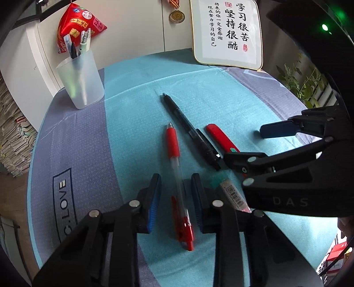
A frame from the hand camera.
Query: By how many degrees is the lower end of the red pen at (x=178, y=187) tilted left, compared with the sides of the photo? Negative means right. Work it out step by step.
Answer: Ends: lower (x=186, y=251); upper (x=170, y=122)
Result: -7
